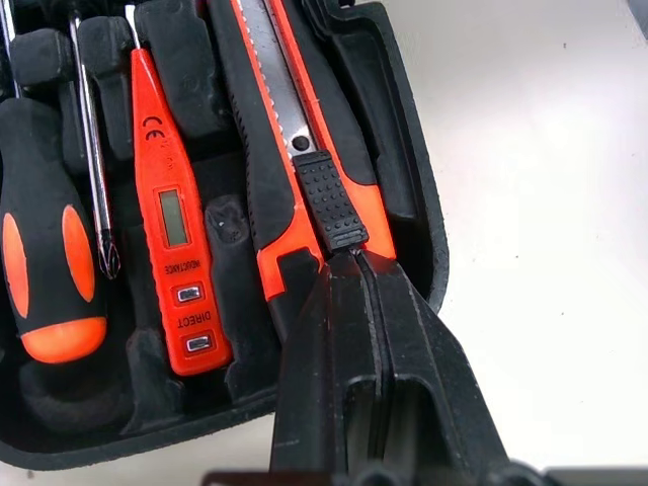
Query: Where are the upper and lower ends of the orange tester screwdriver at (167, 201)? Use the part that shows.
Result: (131, 5) and (200, 372)
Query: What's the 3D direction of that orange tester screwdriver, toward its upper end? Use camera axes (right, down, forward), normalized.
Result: x=-0.26, y=-0.94, z=0.22
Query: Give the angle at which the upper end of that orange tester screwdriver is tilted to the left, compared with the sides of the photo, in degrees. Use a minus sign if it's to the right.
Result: 11
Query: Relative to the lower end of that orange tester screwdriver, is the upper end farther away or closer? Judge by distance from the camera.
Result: farther away
